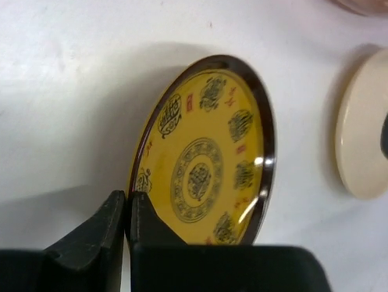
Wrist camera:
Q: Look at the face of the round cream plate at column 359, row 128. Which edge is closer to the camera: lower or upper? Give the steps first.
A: Normal (right, down, forward): [0.68, 0.10, -0.73]
Result: The upper edge
